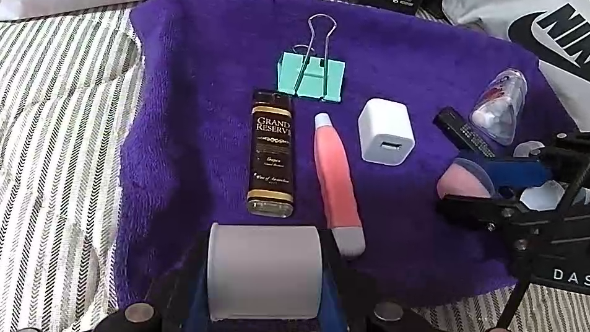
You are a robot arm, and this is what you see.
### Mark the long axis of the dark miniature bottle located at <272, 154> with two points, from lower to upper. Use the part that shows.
<271, 218> and <273, 91>

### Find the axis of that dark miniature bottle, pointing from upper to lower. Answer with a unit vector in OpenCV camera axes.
[0.02, 0.82, -0.57]

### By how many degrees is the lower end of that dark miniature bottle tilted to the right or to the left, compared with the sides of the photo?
to the left by 1°

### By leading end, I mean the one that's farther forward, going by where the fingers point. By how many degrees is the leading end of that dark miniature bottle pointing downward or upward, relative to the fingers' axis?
upward by 37°

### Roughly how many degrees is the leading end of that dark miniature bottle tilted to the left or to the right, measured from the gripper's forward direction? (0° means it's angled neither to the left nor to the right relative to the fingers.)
to the right by 2°

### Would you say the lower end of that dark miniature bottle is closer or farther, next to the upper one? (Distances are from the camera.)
closer

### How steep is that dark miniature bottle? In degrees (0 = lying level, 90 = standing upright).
0°

